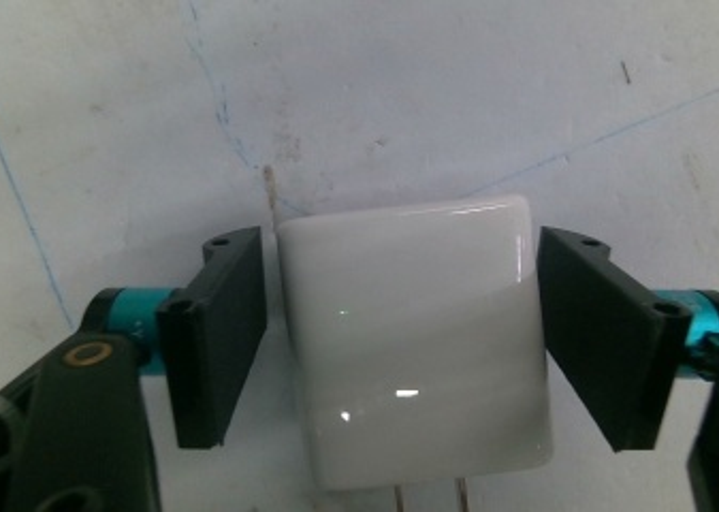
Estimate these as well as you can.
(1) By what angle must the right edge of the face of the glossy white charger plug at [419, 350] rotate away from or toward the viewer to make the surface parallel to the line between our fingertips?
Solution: turn it 1 degree away from the viewer
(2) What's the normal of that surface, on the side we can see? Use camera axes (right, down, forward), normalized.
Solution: (-0.01, 0.03, -1.00)
